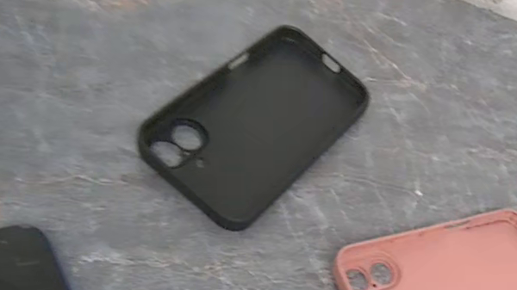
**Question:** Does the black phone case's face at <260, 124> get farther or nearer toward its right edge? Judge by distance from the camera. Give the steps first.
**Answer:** Normal (right, down, forward): x=0.17, y=-0.69, z=-0.70
Result: Farther.

